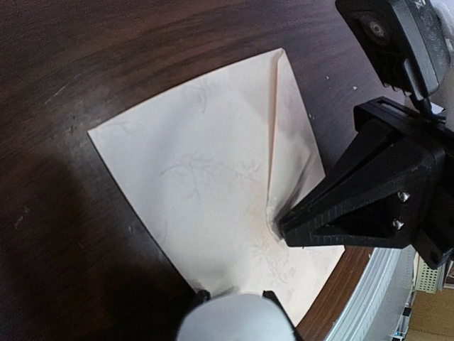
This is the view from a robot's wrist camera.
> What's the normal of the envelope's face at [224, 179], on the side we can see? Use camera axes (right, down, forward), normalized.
(0.61, -0.03, -0.79)
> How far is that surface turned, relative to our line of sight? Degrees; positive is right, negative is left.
37
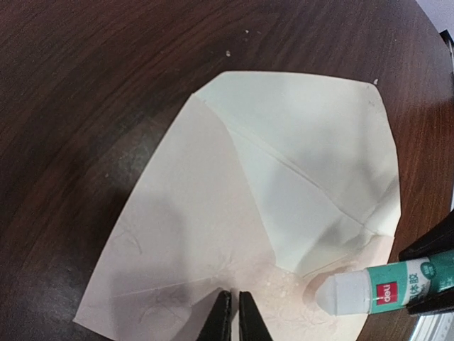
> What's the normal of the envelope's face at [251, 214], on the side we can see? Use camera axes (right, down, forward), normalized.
(0.32, -0.14, -0.94)
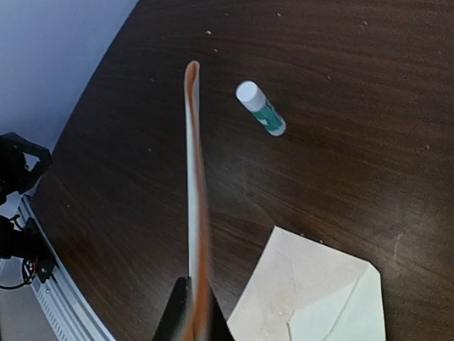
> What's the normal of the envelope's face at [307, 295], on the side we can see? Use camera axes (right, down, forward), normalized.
(-0.50, -0.32, -0.80)
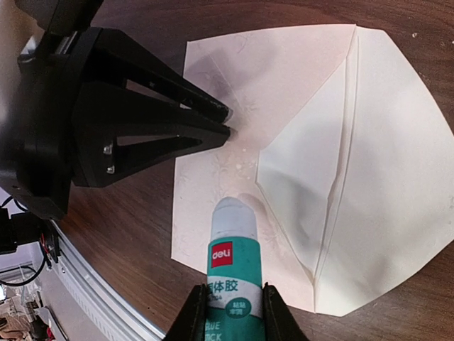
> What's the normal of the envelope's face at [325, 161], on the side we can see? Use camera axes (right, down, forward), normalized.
(-0.52, 0.07, -0.85)
